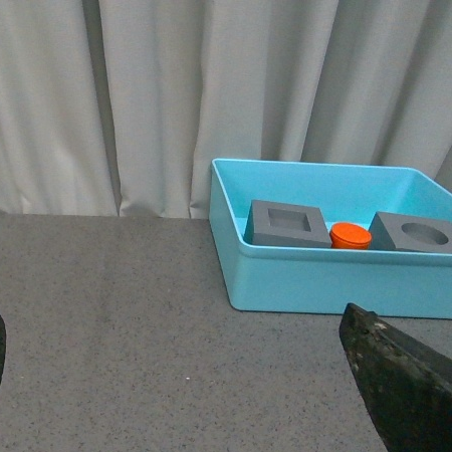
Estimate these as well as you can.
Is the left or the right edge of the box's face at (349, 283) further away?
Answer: The right edge
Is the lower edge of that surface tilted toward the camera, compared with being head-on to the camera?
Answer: Nope
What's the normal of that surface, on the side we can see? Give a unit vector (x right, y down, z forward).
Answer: [0.14, 0.61, -0.78]
